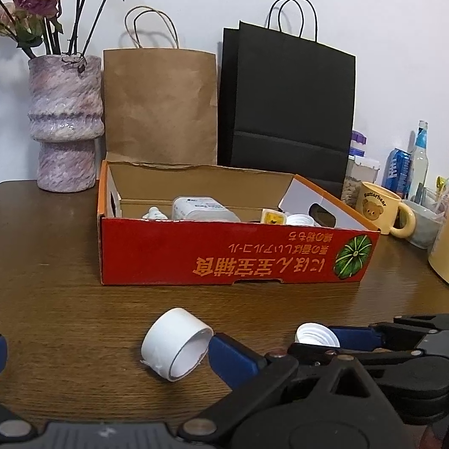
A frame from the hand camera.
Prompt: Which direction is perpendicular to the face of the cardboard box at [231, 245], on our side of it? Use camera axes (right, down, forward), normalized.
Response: (0.31, 0.47, -0.83)

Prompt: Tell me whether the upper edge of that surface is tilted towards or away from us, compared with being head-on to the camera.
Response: towards us

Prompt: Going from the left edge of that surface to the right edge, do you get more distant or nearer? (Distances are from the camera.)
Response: more distant

